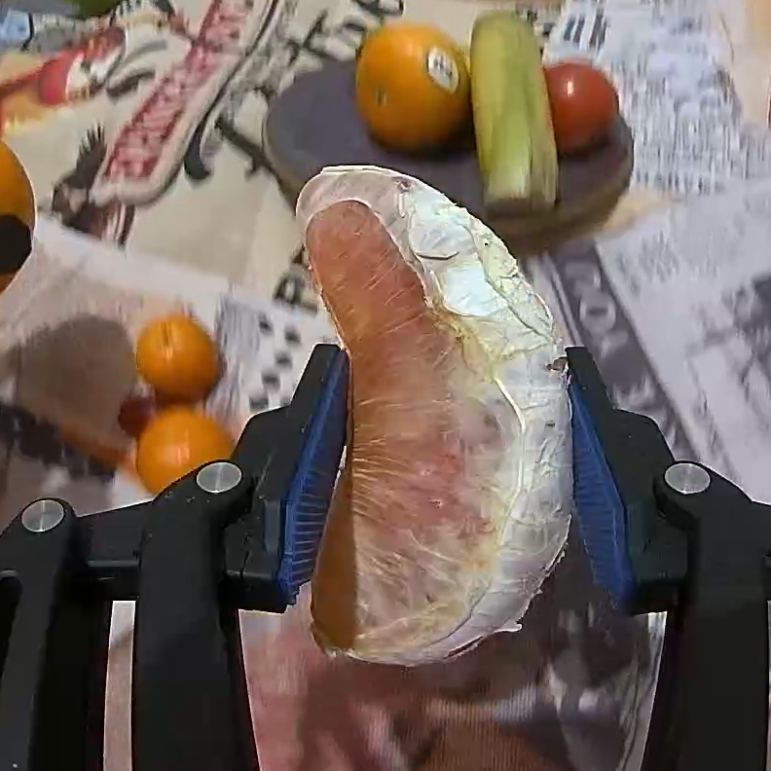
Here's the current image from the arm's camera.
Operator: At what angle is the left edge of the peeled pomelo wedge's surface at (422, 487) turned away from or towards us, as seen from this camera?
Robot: away from us by 28 degrees
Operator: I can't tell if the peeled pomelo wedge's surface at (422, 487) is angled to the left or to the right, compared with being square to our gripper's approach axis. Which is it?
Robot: to the left
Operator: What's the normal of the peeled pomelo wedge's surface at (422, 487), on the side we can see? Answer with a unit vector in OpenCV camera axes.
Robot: (-0.52, -0.14, -0.85)
